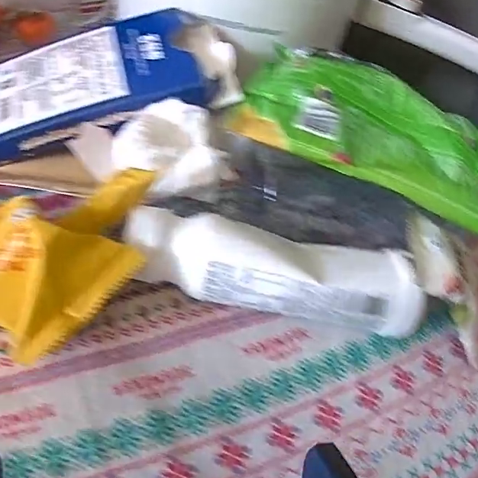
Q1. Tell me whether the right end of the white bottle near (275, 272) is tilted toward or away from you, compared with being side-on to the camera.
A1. away

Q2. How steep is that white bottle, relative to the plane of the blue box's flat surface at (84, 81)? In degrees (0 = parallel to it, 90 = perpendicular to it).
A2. 9 degrees

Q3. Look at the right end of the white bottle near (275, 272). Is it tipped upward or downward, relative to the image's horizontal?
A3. down

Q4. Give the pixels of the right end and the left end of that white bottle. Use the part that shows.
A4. (425, 310) and (122, 240)

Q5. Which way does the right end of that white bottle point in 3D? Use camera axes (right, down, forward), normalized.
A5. [0.98, 0.21, 0.08]

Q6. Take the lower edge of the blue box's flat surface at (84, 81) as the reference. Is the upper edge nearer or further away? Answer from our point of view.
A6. further away

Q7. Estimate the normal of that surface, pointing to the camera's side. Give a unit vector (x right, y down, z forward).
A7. [-0.01, -0.43, -0.90]

